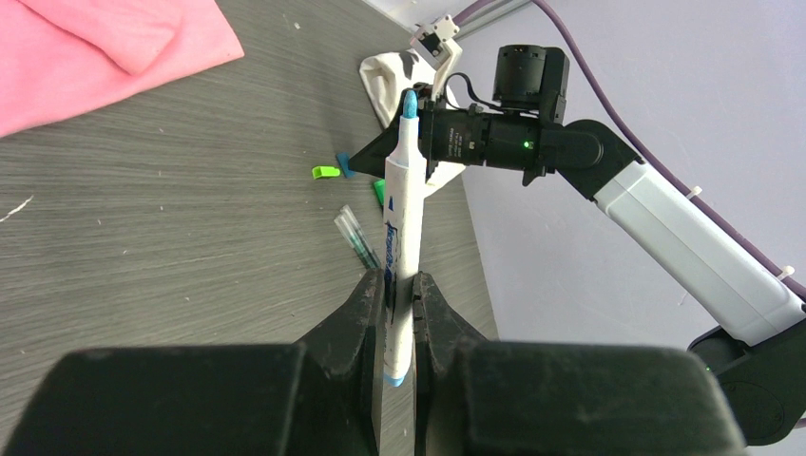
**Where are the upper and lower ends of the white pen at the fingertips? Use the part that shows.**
column 409, row 90 and column 395, row 386

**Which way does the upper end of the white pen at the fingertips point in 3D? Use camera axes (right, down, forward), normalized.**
[0.05, -0.92, -0.39]

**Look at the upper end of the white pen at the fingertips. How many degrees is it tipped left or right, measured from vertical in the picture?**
3° right

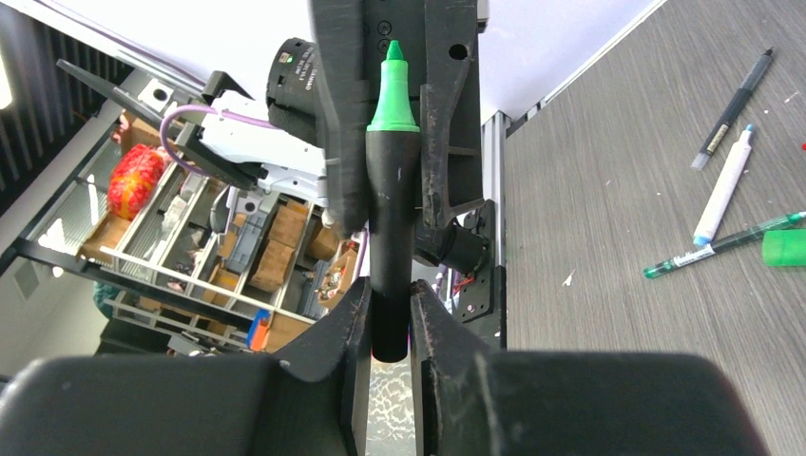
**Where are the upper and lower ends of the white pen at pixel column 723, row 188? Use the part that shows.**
column 751, row 124 and column 698, row 246

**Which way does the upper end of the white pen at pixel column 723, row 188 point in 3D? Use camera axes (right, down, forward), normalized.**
[0.42, -0.91, 0.05]

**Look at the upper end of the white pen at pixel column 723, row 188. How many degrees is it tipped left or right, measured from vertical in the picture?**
23° right

